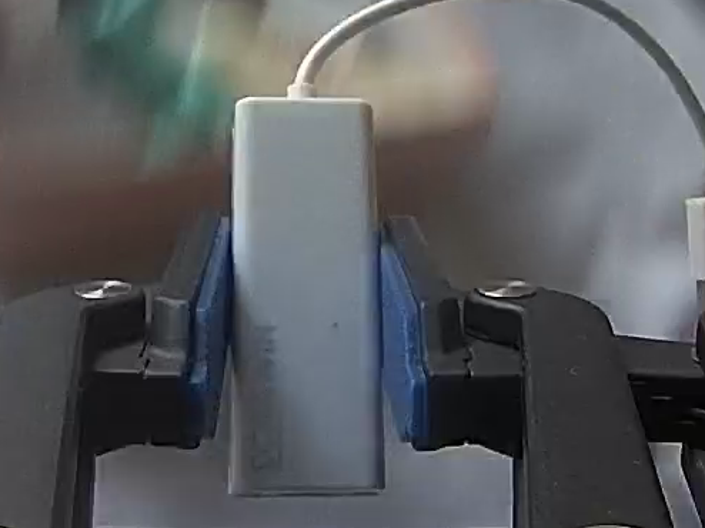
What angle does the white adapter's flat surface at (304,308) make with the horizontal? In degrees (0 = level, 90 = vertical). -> 18 degrees.
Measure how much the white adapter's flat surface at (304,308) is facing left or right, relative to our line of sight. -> 3 degrees right.
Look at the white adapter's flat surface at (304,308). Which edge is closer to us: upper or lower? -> Lower.
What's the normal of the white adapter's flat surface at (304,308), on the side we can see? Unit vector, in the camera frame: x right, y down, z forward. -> [0.09, -0.29, -0.95]
